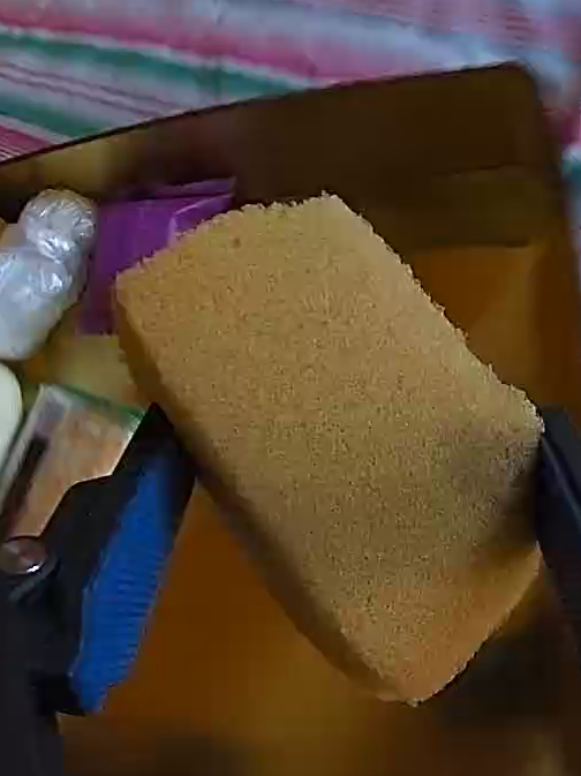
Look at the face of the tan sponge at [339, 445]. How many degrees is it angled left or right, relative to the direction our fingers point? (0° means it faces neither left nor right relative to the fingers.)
5° right
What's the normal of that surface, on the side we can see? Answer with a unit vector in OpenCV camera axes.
(-0.01, -0.21, -0.98)
